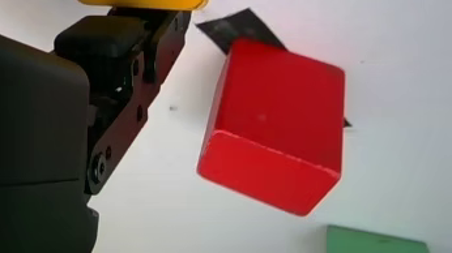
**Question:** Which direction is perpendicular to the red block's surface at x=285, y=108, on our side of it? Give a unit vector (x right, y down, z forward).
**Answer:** x=0.23, y=-0.46, z=-0.86

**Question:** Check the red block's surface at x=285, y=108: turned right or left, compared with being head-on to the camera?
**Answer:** Right

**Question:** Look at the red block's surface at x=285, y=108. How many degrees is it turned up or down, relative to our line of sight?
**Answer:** 31° up

